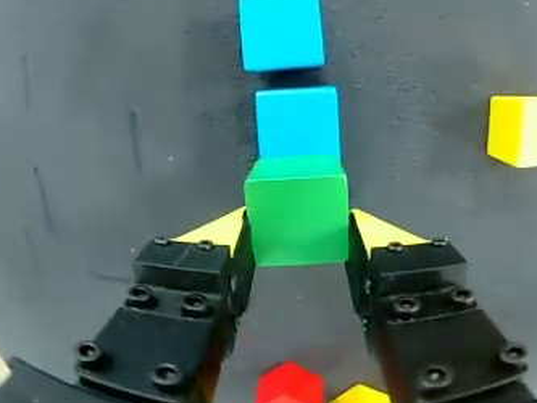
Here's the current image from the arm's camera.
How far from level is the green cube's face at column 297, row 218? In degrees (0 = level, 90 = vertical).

1 degree.

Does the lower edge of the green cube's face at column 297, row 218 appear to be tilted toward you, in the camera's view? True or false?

False.

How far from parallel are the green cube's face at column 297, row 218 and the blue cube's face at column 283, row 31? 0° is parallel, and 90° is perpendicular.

1 degree.

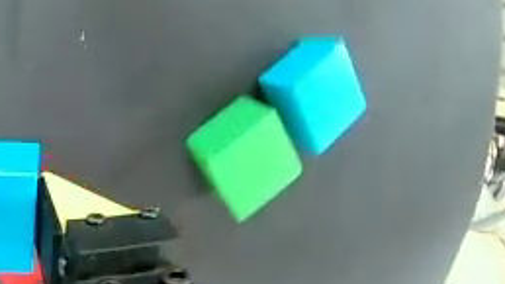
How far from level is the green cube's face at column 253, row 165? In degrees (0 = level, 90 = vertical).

1 degree.

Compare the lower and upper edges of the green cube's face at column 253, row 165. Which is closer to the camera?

Upper.

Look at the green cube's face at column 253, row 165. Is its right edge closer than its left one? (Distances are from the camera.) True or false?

False.

